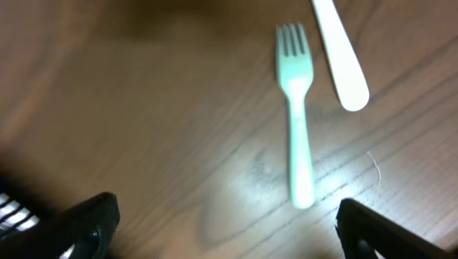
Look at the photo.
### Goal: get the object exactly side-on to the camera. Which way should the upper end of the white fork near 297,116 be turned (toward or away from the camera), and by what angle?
turn it away from the camera by 19°

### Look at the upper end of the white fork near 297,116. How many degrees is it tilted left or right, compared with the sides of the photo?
left by 4°

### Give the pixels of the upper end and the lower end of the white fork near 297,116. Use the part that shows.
290,24 and 303,208

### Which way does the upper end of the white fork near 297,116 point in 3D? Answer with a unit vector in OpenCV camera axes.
[-0.16, -0.94, -0.31]

